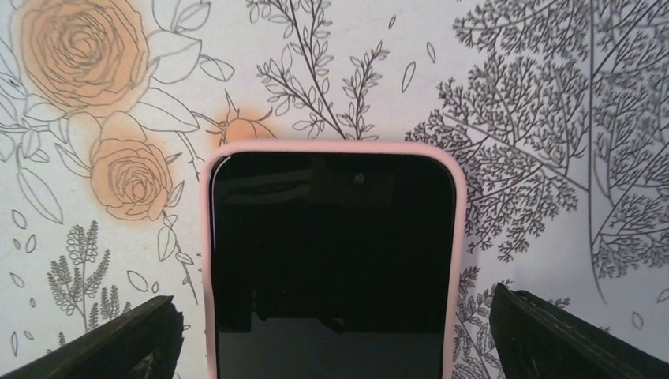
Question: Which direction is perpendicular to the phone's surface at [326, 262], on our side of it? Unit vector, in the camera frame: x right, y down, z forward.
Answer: x=0.00, y=0.17, z=-0.99

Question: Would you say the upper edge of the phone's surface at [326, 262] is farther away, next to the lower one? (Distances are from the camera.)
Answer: no

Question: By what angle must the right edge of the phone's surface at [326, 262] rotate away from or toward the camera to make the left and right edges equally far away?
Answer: turn it away from the camera by 2 degrees

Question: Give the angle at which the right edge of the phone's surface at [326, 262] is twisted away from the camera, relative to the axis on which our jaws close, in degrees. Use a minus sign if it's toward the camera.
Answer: 2

